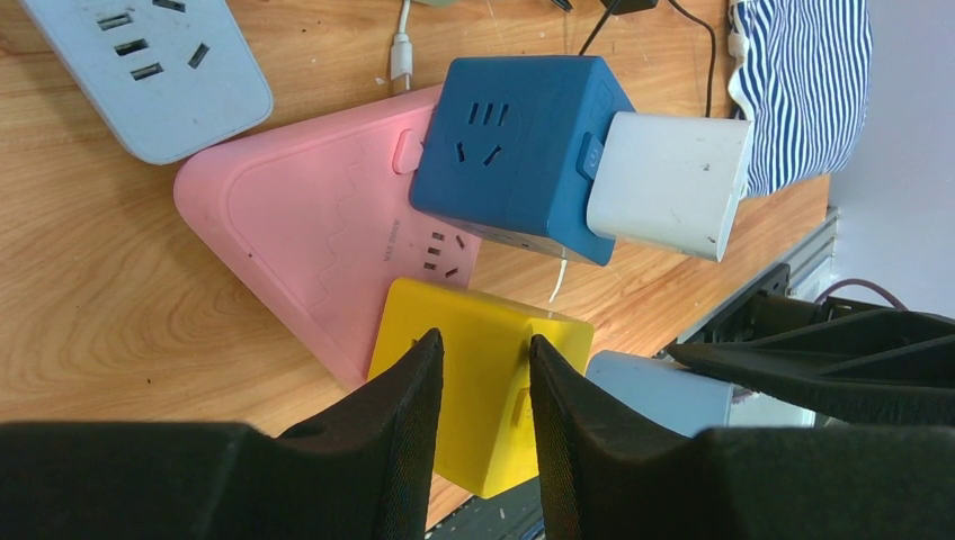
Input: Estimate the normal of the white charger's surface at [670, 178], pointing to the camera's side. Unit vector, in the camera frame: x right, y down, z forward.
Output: (-0.50, -0.11, -0.86)
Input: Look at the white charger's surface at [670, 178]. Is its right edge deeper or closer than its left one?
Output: closer
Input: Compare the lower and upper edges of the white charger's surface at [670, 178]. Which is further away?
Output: the upper edge
